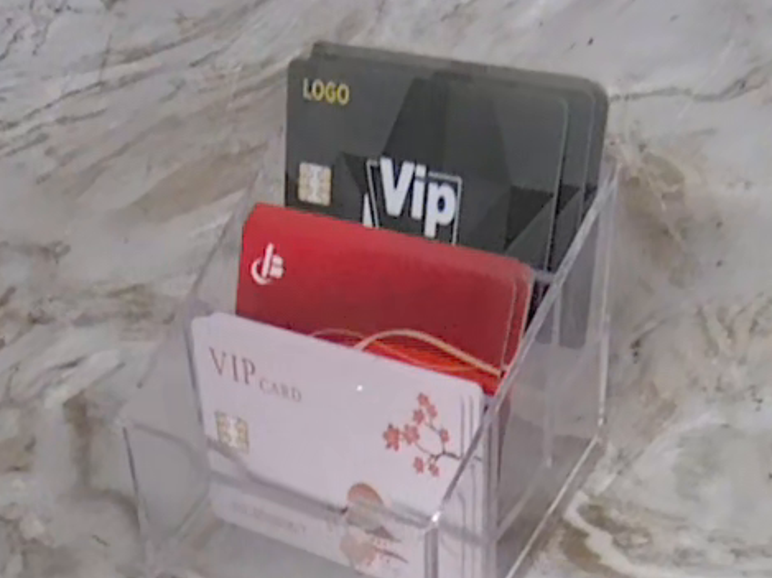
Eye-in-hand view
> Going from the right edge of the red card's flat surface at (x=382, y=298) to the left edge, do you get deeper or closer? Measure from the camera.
Deeper
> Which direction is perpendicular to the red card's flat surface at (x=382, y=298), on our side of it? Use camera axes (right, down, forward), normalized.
[-0.52, -0.16, -0.84]
